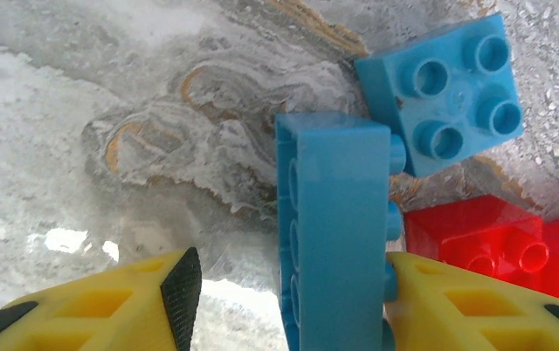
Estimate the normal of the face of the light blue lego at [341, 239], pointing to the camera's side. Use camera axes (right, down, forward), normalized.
x=0.06, y=0.30, z=-0.95
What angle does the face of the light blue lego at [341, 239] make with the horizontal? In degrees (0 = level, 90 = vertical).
5 degrees
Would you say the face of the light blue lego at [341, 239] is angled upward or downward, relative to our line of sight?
down
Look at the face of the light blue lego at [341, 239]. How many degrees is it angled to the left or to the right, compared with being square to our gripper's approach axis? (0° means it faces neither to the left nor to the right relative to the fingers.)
right by 5 degrees
